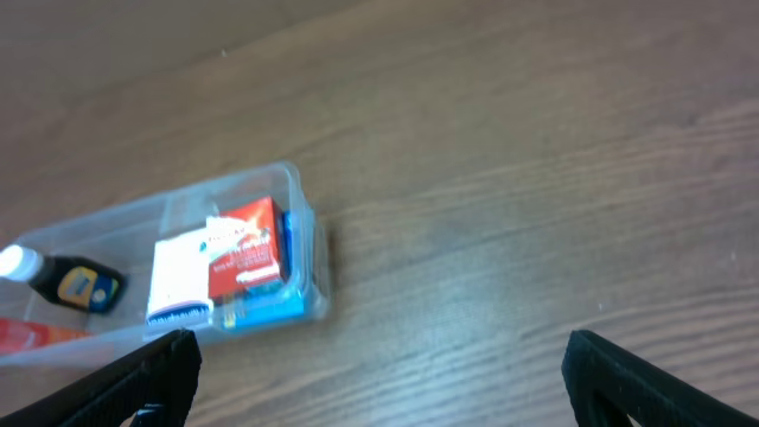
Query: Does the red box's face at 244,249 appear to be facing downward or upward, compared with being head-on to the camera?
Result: Up
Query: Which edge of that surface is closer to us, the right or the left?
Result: Right
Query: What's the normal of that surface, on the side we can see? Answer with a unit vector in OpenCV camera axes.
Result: [-0.21, -0.48, -0.85]
